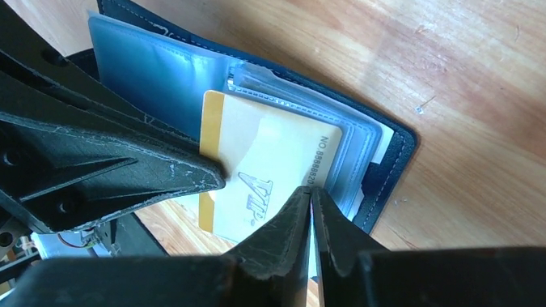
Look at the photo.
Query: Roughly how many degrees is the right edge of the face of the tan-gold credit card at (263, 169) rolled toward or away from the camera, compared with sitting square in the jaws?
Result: toward by 10°
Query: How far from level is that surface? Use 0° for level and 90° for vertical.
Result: 29°
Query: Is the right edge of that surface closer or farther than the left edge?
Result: closer
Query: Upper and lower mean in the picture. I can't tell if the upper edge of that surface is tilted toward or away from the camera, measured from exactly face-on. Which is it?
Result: toward
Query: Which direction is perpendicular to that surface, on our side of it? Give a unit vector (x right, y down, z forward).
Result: (-0.28, 0.55, -0.79)
